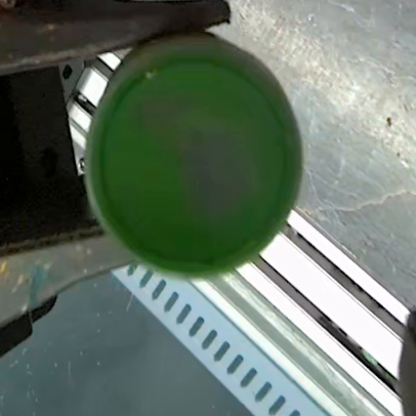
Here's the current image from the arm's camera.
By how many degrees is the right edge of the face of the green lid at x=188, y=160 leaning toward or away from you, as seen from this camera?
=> 2° toward me
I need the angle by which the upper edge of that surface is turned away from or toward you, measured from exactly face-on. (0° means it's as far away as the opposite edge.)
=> 11° toward me
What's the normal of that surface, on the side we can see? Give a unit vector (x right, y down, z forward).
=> x=0.00, y=0.24, z=-0.97
